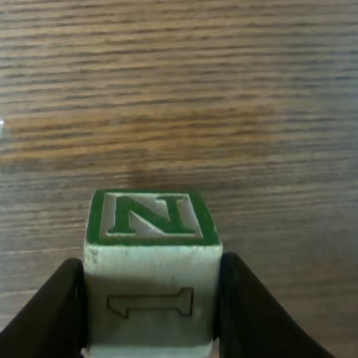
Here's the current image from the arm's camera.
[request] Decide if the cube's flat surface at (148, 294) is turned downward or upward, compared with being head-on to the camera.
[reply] down
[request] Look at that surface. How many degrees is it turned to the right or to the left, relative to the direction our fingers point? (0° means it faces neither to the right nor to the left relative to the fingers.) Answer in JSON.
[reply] {"direction": "right", "degrees": 2}
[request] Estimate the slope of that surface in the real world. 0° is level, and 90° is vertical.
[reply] 4 degrees
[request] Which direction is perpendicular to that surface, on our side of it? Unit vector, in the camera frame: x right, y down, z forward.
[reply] x=0.10, y=0.25, z=-0.96
